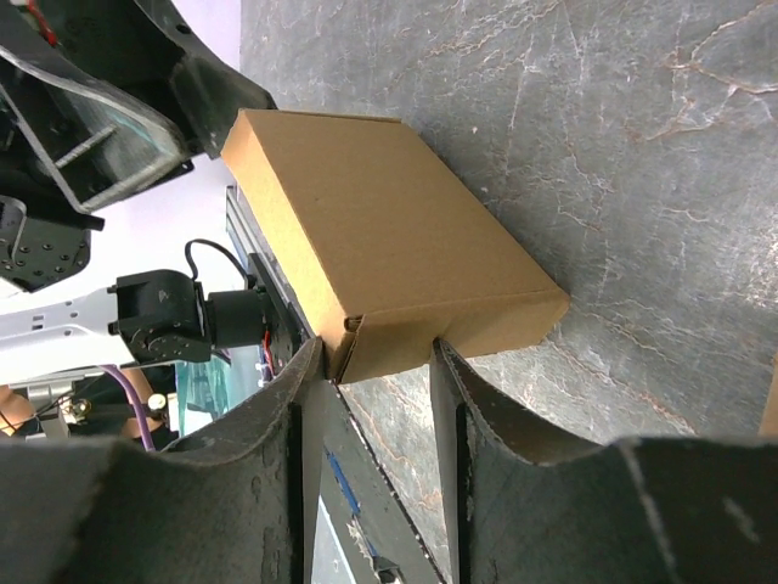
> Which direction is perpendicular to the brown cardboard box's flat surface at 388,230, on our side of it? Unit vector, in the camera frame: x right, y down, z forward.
x=0.28, y=-0.72, z=-0.63
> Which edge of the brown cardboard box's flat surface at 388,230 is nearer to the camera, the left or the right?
The left edge.
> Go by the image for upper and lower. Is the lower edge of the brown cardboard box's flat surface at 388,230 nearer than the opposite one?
Yes.
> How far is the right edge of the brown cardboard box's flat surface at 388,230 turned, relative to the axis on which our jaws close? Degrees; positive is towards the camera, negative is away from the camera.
-16
